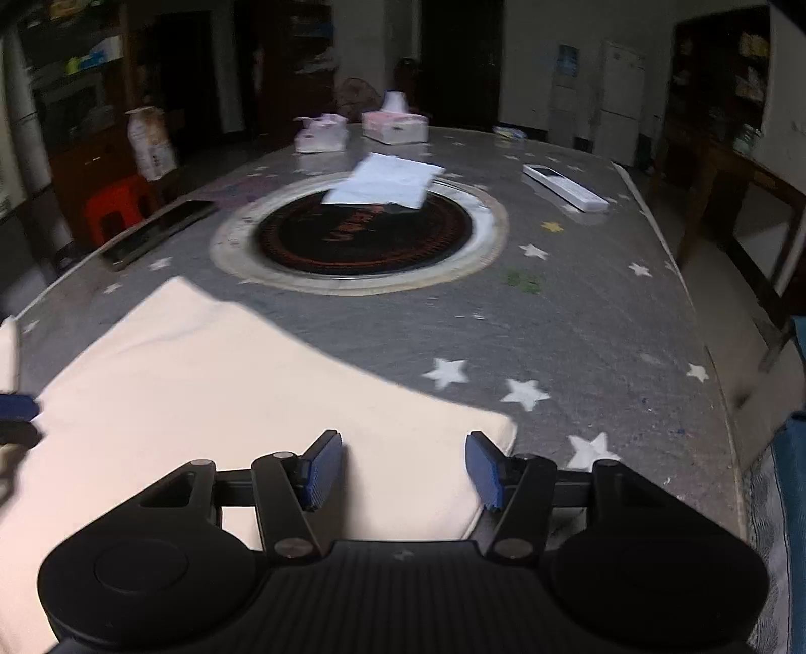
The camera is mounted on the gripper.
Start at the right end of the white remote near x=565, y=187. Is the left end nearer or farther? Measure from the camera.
Farther

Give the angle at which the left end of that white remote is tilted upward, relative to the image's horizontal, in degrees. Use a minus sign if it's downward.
31

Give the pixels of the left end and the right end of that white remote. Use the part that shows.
x=524, y=164 and x=604, y=213

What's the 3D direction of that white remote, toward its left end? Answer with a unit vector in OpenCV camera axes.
x=-0.27, y=-0.62, z=0.74

